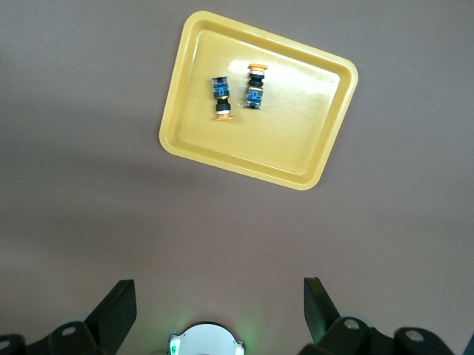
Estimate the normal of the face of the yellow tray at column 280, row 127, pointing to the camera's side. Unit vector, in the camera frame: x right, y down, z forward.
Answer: (0.01, 0.28, -0.96)
